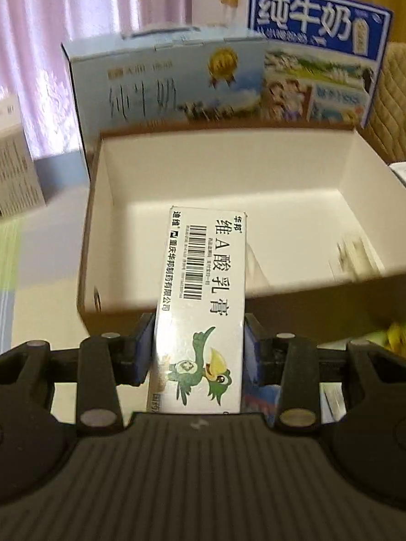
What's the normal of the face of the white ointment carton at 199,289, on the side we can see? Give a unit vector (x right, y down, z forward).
(0.03, -0.48, -0.88)
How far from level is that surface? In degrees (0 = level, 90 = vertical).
9°.
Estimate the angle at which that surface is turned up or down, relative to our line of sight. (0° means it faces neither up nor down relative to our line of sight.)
Up by 25°.
